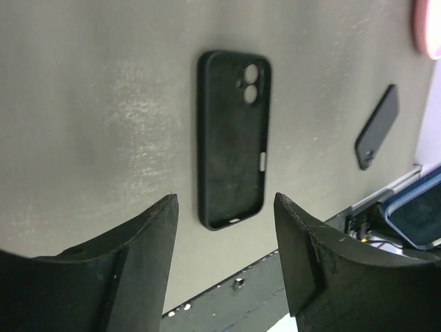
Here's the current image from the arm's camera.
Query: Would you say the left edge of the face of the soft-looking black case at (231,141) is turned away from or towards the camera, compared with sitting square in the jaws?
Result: towards the camera
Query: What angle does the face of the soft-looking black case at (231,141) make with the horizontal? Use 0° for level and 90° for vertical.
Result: 1 degree
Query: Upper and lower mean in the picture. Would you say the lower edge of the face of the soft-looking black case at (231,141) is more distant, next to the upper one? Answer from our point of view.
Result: yep
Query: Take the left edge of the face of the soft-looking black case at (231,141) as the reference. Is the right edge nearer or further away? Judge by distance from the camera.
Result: further away
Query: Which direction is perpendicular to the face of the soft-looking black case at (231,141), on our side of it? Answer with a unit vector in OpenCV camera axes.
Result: x=0.65, y=0.21, z=-0.73
